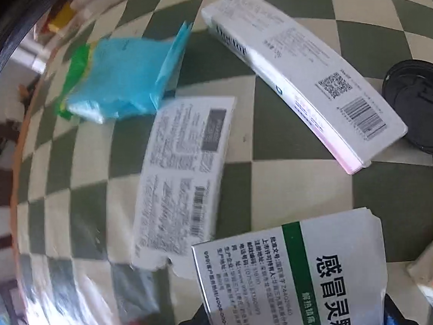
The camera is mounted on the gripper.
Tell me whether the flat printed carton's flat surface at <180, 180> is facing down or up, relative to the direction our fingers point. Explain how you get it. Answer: Normal (right, down, forward): (-0.35, -0.23, -0.91)
Fingers: (0.32, 0.03, 0.95)
Result: Up.
